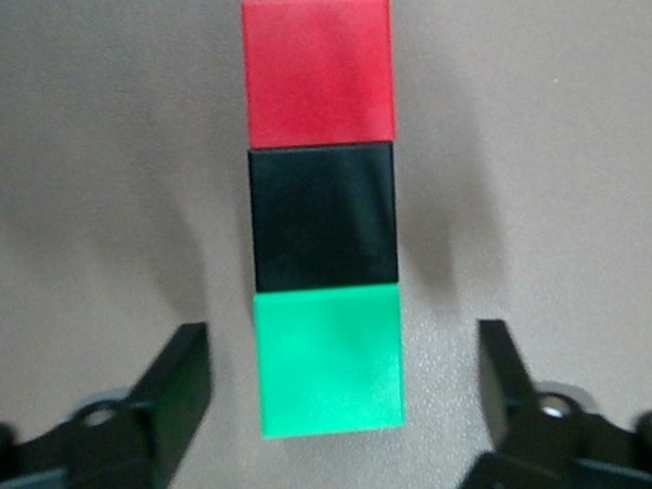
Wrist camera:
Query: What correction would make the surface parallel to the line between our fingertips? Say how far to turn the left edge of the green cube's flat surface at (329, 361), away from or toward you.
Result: turn it away from me by 5°
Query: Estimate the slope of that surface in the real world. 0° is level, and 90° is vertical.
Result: 1°
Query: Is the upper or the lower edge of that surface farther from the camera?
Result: lower
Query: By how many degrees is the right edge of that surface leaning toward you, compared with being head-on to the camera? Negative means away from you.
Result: -1
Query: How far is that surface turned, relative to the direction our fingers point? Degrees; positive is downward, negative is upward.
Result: -6
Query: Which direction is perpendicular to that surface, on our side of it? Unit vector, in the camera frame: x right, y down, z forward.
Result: x=0.01, y=0.21, z=-0.98
